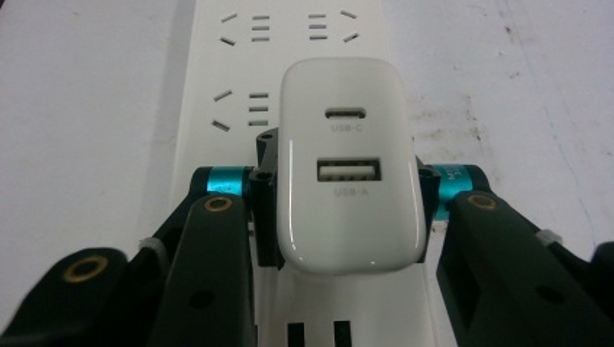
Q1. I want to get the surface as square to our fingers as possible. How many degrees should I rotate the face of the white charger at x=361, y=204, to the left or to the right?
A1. Turn it left by 2 degrees.

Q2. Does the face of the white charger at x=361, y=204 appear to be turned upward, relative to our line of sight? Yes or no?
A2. Yes.

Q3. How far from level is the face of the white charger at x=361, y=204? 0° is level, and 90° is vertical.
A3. 3 degrees.

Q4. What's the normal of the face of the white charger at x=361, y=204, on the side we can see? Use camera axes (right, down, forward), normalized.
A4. x=0.04, y=-0.33, z=-0.94

